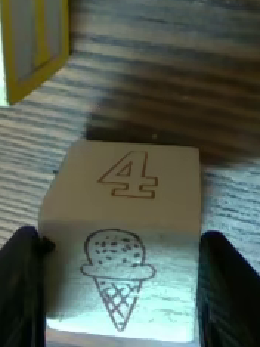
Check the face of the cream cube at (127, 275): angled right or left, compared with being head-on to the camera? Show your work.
Normal (right, down, forward): x=-0.12, y=0.46, z=-0.88
Result: left
